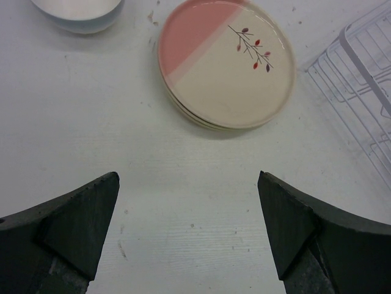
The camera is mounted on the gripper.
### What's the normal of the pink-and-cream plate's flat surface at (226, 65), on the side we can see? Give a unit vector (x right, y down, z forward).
x=0.22, y=-0.18, z=-0.96

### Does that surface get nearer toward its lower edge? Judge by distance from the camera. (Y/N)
Y

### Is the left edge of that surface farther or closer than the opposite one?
Closer.

